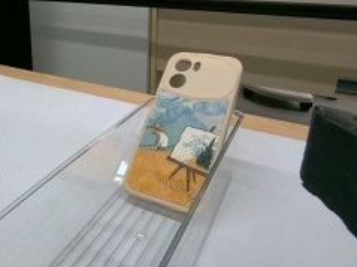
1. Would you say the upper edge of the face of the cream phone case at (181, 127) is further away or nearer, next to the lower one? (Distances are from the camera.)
Further away
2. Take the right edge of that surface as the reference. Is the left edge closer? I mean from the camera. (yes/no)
No
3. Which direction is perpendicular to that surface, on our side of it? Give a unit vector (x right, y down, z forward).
(-0.17, -0.43, -0.89)
